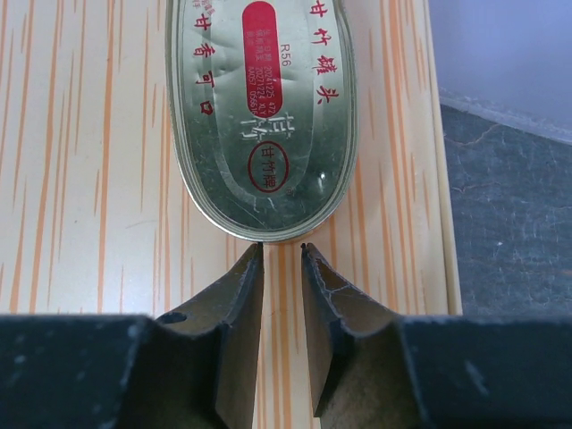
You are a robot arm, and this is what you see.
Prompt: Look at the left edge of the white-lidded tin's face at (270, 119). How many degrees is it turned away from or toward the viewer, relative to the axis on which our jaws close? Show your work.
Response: Normal (right, down, forward): [0.05, 0.00, -1.00]
Line between the fingertips: [1.00, 0.00, 0.01]
Result: Toward by 3 degrees

